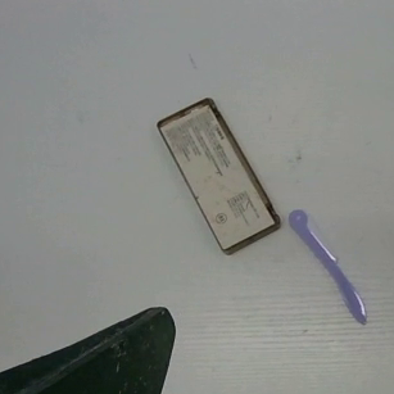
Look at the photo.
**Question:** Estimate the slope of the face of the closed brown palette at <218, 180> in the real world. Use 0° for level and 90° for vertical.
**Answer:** 0 degrees

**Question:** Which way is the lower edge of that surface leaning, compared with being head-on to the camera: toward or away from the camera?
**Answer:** Toward

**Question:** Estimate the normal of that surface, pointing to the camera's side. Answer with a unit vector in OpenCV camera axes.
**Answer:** x=-0.25, y=-0.36, z=-0.90

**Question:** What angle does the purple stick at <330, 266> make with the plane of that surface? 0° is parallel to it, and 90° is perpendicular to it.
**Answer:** 0 degrees

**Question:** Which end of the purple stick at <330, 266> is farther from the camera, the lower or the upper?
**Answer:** Upper

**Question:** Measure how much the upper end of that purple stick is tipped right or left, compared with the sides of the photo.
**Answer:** Left by 35 degrees

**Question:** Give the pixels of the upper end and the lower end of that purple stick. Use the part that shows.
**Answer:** <292, 211> and <368, 321>

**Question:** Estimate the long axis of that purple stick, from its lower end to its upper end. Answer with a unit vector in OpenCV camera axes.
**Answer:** x=-0.47, y=-0.76, z=0.45

